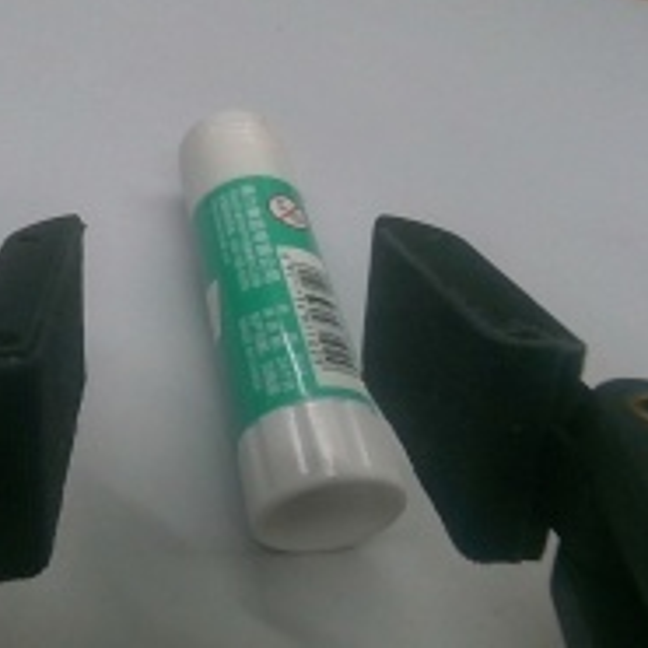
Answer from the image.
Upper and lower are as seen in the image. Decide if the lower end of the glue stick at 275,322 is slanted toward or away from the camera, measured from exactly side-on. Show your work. Ends: lower 338,549; upper 217,114
Axis, upper to lower (right, down, forward): [0.24, 0.76, -0.60]
Result: Toward
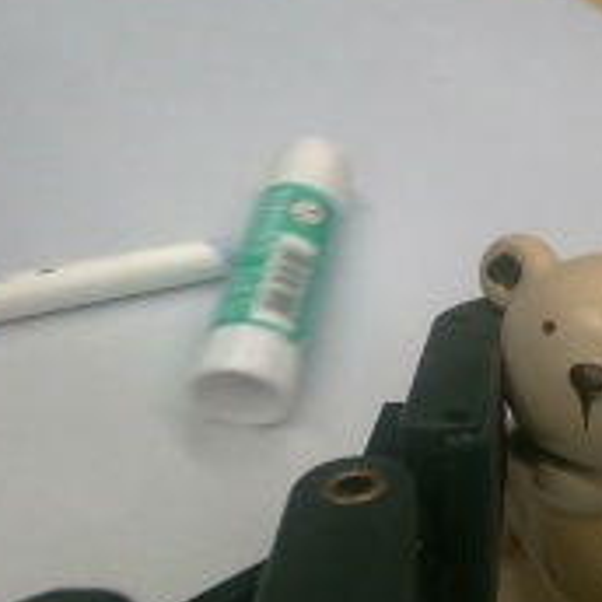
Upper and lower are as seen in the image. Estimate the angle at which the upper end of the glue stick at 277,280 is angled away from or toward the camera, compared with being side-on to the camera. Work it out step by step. Ends: upper 321,140; lower 233,422
Axis, lower to upper (right, down, forward): [0.20, -0.74, 0.64]
Result: 43 deg away
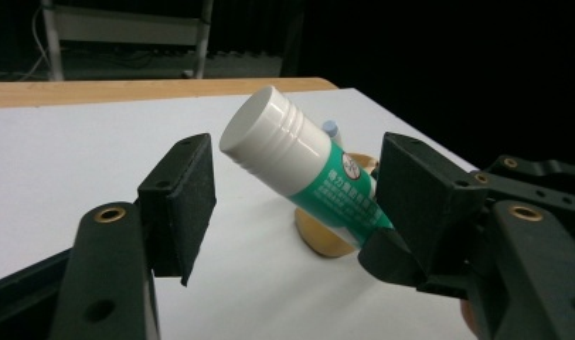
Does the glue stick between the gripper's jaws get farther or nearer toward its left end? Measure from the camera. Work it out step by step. Ends: left 242,105; right 382,236
Axis, right to left (right, down, forward): [-0.67, -0.60, -0.44]
Result: Nearer
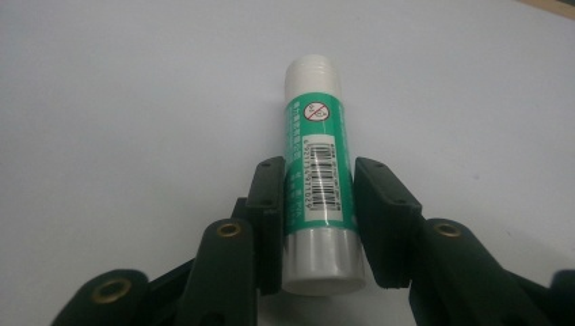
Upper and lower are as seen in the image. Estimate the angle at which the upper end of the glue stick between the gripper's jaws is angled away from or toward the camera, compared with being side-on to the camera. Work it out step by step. Ends: upper 312,54; lower 321,295
Axis, lower to upper (right, down, forward): [0.02, -0.85, 0.53]
Result: 35 deg away
